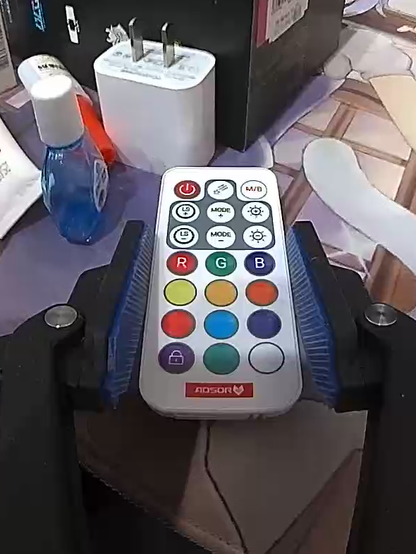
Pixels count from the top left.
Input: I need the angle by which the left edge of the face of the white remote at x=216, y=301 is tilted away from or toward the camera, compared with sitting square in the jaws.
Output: 0°
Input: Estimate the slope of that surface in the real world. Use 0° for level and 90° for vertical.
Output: 1°
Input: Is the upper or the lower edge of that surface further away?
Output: The upper edge
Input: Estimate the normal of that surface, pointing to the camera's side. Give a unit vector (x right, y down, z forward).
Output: (-0.01, -0.51, -0.86)
